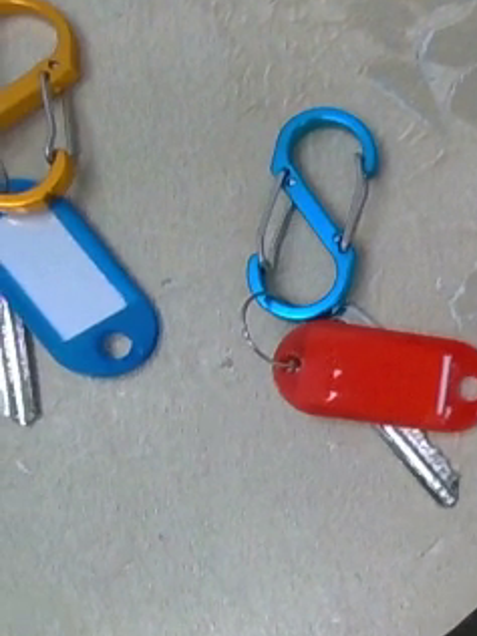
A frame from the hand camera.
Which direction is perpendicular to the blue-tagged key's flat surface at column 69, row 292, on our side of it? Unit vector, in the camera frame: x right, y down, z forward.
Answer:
(-0.21, -0.27, -0.94)
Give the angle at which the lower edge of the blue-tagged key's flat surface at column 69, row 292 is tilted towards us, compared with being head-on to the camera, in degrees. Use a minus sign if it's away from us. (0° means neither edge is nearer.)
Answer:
18
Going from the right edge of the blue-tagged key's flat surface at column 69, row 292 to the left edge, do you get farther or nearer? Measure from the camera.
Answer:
Farther.
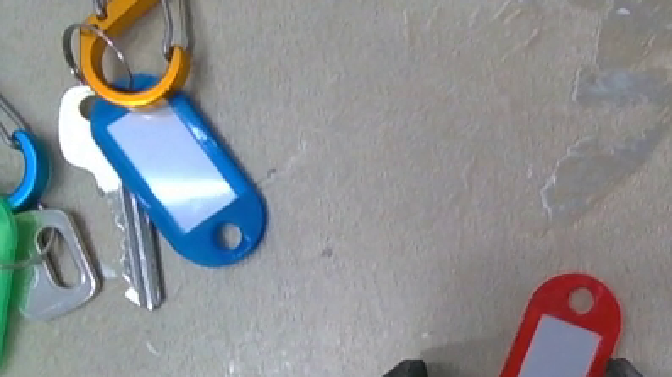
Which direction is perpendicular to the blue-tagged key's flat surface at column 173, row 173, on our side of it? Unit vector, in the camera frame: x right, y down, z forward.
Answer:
(-0.22, -0.12, -0.97)
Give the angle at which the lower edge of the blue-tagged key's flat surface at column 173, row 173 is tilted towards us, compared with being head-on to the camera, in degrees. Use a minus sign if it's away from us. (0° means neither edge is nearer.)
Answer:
8
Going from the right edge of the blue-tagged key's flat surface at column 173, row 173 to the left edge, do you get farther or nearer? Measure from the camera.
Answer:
Farther.
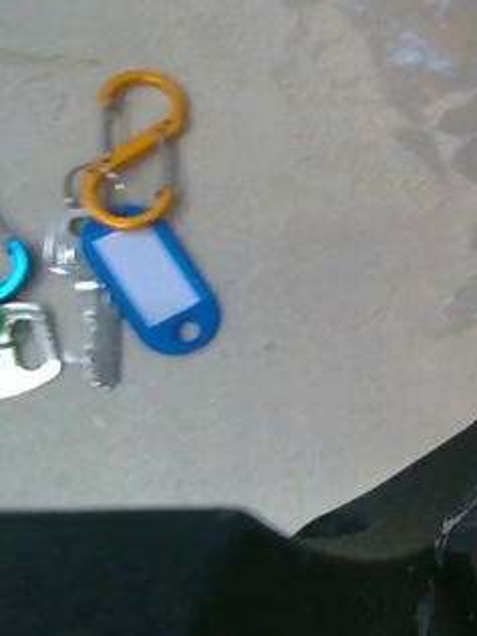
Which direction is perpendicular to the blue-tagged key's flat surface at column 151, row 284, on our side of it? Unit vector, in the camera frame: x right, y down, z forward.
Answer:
(-0.09, -0.17, -0.98)
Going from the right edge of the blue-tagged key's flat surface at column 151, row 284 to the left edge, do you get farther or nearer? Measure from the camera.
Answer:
Farther.
